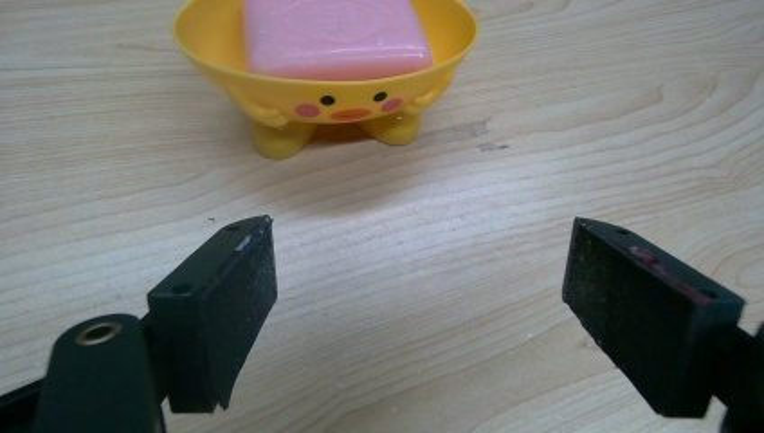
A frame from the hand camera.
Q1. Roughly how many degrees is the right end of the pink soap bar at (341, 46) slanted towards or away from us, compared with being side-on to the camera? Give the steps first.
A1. Ends: right (432, 45); left (246, 47)
Axis, left to right (right, down, forward): [0.98, -0.09, 0.18]
Result: 7 degrees away from us.

